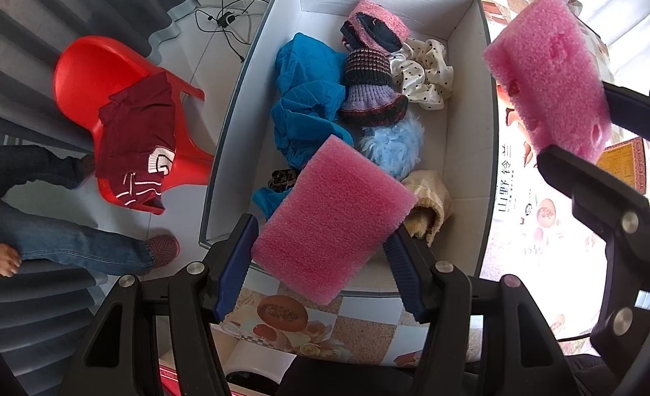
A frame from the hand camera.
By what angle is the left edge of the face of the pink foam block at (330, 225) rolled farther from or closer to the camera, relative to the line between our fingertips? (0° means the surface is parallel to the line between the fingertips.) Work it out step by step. Normal (right, down, forward): (-0.05, 0.19, -0.98)
Line between the fingertips: (1.00, 0.00, 0.04)
Result: 5 degrees farther
